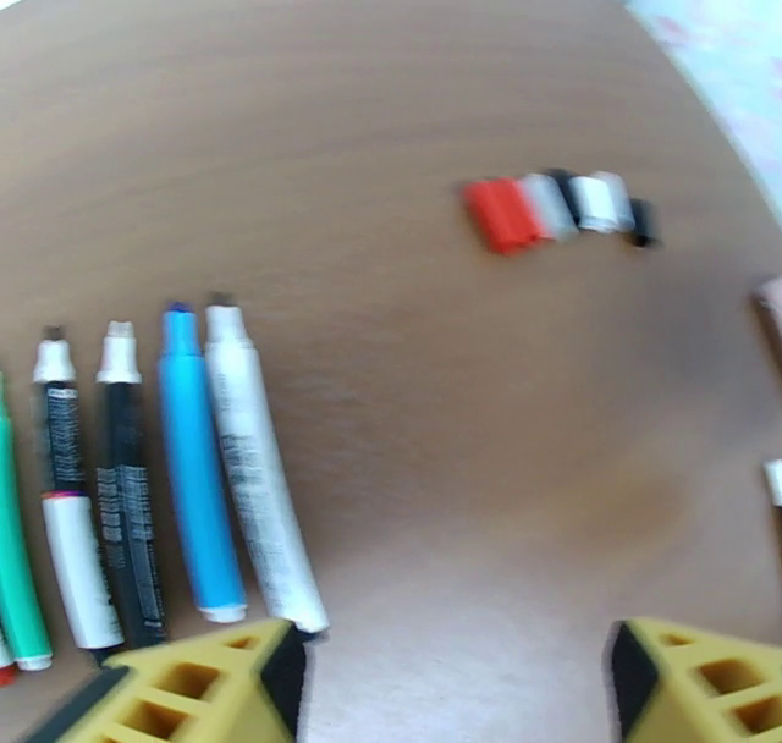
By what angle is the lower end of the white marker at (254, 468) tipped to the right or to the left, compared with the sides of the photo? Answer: 14° to the right
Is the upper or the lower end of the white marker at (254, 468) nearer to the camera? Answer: the lower end
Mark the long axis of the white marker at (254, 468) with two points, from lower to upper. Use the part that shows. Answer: (306, 636) and (221, 293)
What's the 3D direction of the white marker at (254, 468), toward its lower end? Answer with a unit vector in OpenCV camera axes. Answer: x=0.27, y=0.93, z=-0.26
